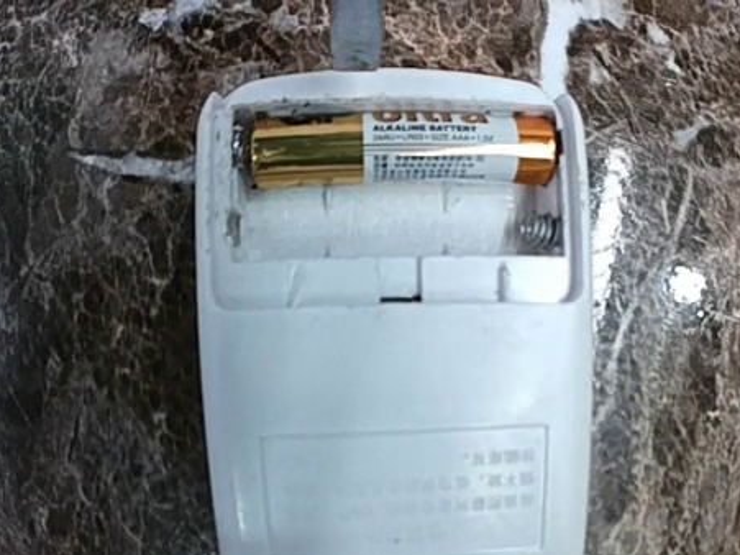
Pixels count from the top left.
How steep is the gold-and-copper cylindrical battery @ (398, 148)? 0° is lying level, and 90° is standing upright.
0 degrees
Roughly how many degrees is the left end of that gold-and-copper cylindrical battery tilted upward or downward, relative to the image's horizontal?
Down by 1 degree
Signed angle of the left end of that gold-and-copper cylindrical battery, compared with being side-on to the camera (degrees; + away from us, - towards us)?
-3
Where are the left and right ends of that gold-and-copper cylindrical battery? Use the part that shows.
(239, 157) and (558, 151)
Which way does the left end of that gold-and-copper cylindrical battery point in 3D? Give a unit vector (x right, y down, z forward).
[-1.00, 0.03, 0.00]
